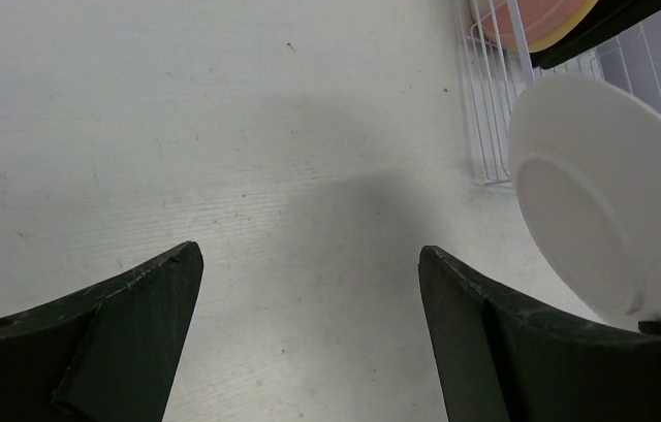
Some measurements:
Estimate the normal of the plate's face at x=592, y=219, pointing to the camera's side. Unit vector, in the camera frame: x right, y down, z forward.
(-0.91, 0.40, -0.14)
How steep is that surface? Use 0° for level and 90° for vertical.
68 deg
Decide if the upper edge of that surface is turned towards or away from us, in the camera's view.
towards
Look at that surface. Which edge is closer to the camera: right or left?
right
